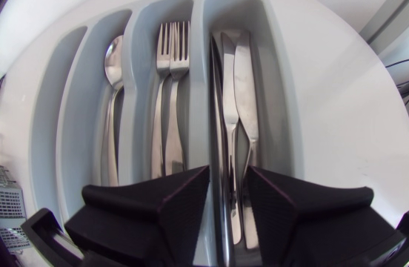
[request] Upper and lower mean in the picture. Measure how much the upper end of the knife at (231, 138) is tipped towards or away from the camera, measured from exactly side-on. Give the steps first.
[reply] Ends: upper (226, 32); lower (235, 243)
Axis, lower to upper (right, down, forward): x=-0.01, y=-0.98, z=0.20
Result: 14 degrees away from the camera
